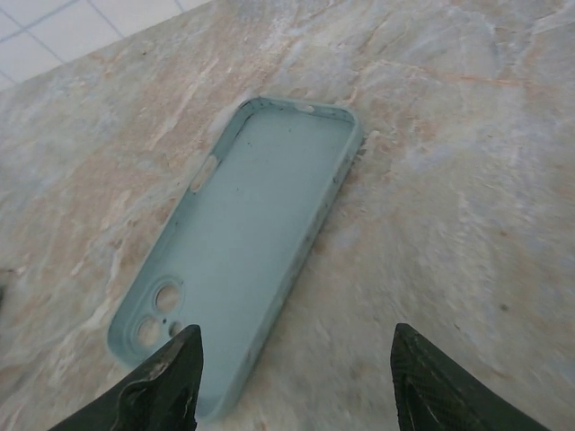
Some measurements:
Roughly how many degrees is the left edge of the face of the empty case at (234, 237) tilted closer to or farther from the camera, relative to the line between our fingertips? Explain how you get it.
Normal (right, down, forward): [-0.39, -0.40, -0.83]
Line between the fingertips: [1.00, -0.01, -0.03]
Result: Farther by 21 degrees.
